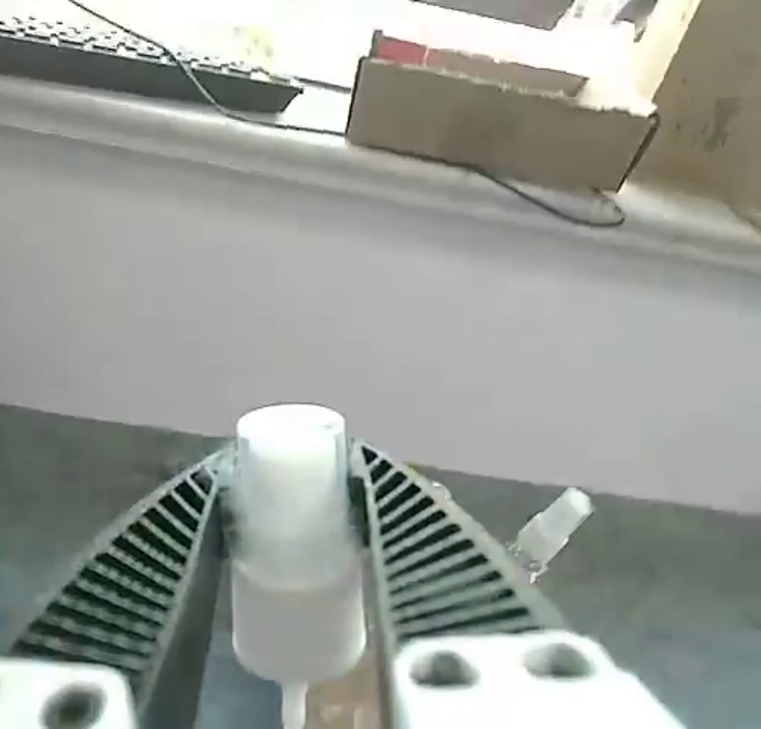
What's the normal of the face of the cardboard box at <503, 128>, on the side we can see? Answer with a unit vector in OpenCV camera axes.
(0.05, 0.61, -0.79)
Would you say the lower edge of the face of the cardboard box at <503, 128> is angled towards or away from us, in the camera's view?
away from us
